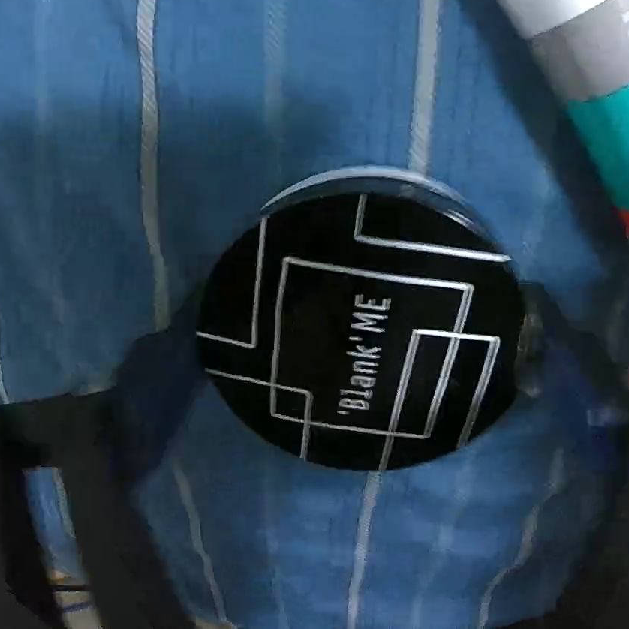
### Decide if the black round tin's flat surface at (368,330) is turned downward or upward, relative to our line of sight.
Down

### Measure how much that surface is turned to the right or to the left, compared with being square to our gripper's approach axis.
0°

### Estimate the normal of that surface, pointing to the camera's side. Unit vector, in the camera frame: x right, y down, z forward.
[-0.10, 0.45, -0.89]

